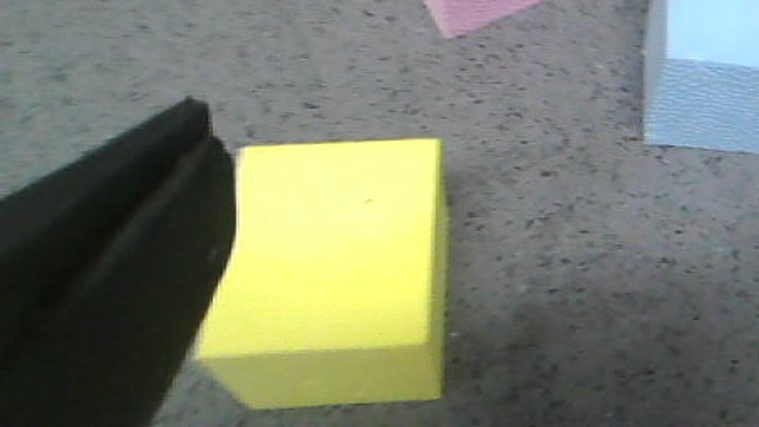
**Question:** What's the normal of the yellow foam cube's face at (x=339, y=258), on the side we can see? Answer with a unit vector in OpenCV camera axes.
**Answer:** (-0.15, -0.40, -0.90)

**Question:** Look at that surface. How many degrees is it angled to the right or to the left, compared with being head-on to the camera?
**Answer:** to the left by 11 degrees

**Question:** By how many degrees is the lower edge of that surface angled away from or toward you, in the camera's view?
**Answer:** toward me by 22 degrees

